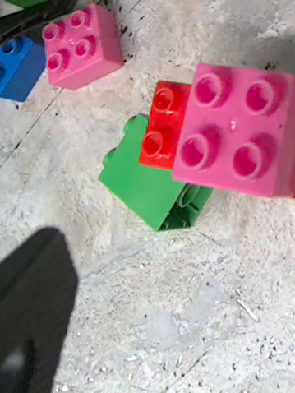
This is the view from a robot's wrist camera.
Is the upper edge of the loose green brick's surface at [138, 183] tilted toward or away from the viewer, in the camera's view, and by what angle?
away by 4 degrees
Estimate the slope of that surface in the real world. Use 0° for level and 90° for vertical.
2 degrees
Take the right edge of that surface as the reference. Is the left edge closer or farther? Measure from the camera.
farther
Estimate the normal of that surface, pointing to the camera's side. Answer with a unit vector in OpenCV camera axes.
x=-0.45, y=-0.04, z=-0.89
